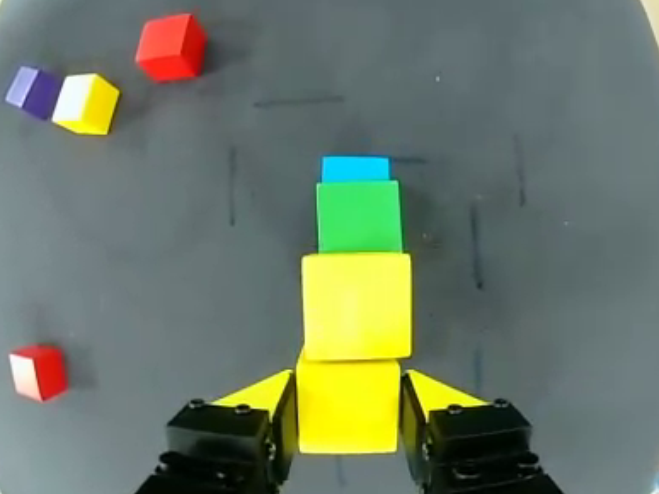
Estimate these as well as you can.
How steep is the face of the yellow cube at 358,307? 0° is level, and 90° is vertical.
1 degree
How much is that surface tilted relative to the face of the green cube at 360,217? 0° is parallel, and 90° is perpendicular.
1 degree
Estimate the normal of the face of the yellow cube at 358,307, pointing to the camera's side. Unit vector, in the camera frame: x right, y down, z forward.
[-0.05, 0.01, -1.00]
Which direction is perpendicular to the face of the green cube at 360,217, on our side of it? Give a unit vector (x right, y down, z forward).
[-0.03, 0.00, -1.00]
